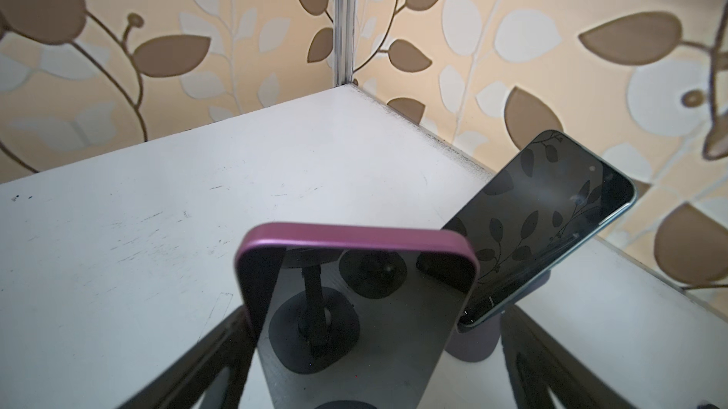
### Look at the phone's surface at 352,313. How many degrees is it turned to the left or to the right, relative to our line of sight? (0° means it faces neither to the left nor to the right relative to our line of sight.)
4 degrees to the left

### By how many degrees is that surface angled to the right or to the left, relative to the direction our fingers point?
1 degree to the right

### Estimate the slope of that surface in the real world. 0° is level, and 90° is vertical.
81 degrees

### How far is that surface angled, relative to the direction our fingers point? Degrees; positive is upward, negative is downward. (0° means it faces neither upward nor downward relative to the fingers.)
-5

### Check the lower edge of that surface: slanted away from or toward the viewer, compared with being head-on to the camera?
away from the viewer

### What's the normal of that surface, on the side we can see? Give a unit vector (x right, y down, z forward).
x=-0.01, y=0.62, z=-0.78

